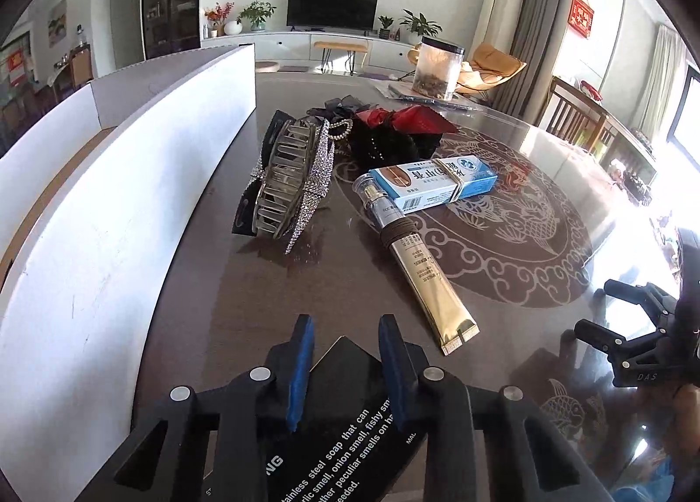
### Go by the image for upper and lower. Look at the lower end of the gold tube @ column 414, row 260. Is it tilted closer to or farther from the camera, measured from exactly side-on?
Closer to the camera

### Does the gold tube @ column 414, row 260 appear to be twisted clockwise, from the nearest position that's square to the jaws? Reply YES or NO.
NO

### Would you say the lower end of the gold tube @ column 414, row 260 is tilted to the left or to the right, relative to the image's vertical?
To the right

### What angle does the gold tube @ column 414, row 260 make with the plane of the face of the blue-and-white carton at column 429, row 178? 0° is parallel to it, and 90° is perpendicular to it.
9°

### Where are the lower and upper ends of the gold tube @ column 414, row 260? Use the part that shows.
column 463, row 346 and column 360, row 176

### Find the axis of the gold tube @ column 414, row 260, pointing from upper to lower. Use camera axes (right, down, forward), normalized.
(0.43, 0.81, -0.39)

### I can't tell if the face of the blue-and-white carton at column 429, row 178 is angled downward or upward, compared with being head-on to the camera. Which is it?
Upward

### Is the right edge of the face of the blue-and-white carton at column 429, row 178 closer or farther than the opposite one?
Farther

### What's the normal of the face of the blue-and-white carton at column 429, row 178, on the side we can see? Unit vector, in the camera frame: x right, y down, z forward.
(0.12, -0.62, -0.78)

